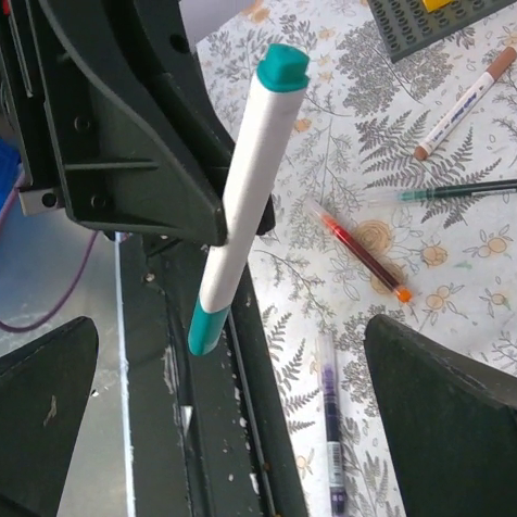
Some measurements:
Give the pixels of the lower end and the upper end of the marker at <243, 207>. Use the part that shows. <199, 355> and <291, 47>
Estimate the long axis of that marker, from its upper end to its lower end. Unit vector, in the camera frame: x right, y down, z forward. [-0.25, 0.68, 0.69]
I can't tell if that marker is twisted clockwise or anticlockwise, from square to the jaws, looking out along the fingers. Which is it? Clockwise.
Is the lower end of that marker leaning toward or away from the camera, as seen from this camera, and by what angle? Away by 43 degrees.
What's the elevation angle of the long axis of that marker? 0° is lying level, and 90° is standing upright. 45 degrees.
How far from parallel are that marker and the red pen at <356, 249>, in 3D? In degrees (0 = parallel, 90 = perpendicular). 81 degrees.
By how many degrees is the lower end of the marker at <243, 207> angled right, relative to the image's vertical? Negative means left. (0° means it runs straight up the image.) -17
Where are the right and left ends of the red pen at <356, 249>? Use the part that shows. <409, 300> and <305, 200>
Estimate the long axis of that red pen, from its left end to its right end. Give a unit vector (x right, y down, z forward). [0.46, 0.59, -0.66]
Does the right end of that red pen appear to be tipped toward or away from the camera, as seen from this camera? Toward.
